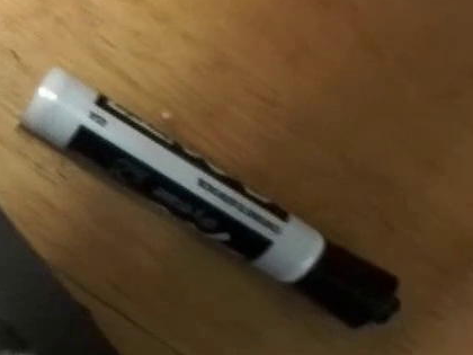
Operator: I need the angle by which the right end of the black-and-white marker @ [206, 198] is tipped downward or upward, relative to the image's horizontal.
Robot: downward by 32°
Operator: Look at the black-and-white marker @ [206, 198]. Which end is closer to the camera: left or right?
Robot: the left end
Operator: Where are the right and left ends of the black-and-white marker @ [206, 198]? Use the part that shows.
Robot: [391, 315] and [35, 91]
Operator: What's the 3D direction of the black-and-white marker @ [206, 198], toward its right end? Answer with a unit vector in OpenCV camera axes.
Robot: (0.80, 0.56, 0.23)
